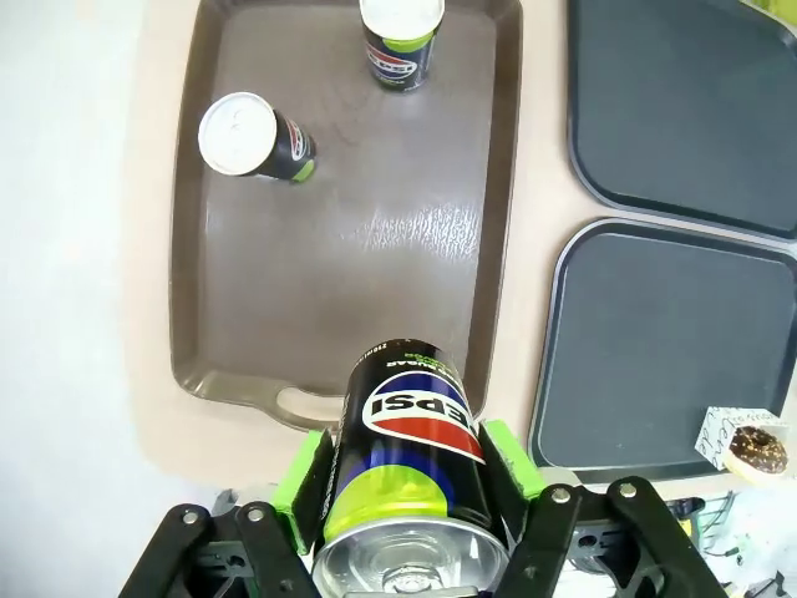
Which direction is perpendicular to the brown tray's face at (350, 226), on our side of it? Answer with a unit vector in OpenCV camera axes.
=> x=-0.03, y=0.19, z=-0.98
